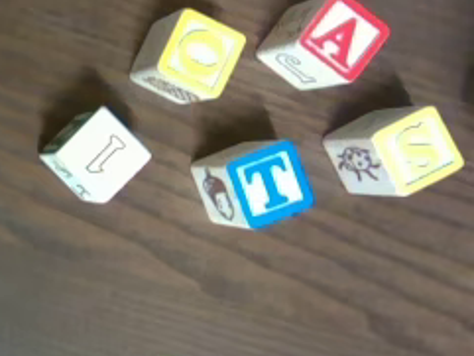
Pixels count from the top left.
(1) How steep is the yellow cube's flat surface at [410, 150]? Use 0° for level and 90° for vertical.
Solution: 2°
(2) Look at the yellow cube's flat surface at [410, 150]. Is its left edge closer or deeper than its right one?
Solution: closer
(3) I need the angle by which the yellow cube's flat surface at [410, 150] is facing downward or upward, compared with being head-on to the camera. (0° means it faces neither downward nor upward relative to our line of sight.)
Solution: downward by 1°
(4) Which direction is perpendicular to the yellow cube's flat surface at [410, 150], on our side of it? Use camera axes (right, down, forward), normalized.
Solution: [0.50, 0.05, -0.86]
